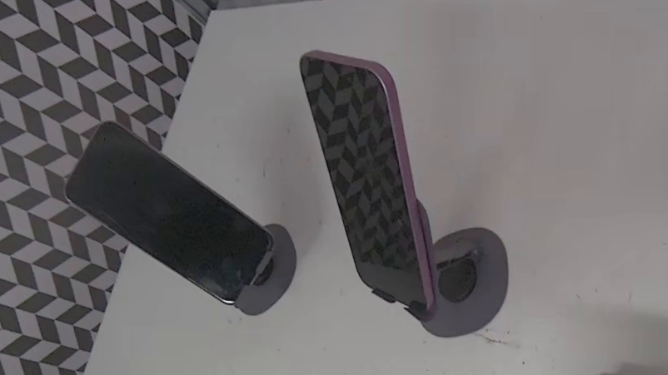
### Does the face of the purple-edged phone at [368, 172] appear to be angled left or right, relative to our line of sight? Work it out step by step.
Normal (right, down, forward): [-0.71, 0.45, -0.54]
Result: Left.

